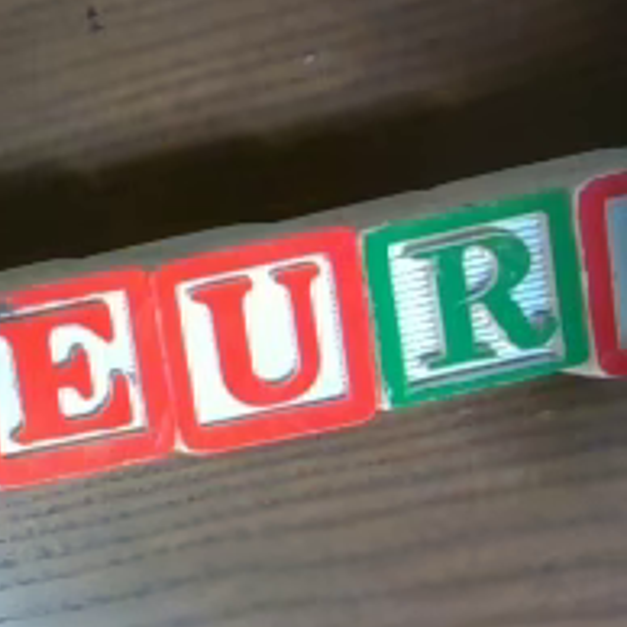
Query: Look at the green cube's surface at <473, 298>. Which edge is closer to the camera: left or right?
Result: the left edge
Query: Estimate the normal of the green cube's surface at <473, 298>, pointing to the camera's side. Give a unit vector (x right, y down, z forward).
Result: [0.50, 0.08, -0.86]
